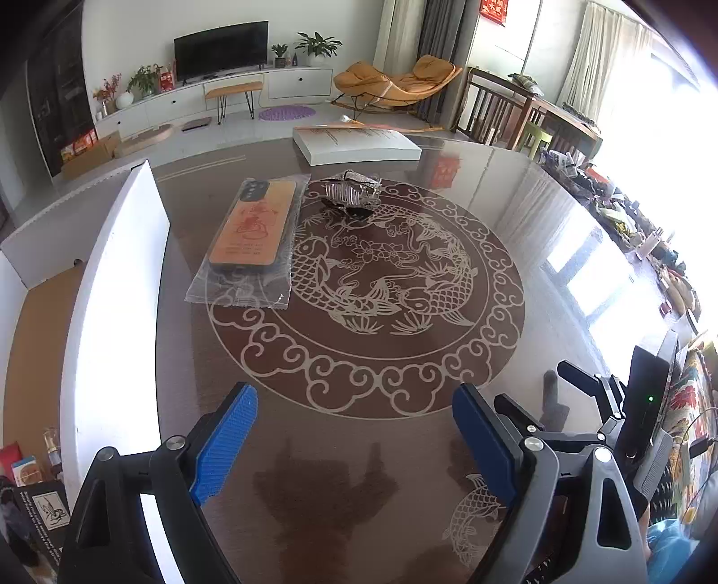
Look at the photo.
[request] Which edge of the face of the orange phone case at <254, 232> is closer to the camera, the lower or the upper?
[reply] the lower edge
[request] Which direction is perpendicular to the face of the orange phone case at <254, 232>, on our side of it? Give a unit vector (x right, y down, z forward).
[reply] x=0.13, y=-0.60, z=-0.79
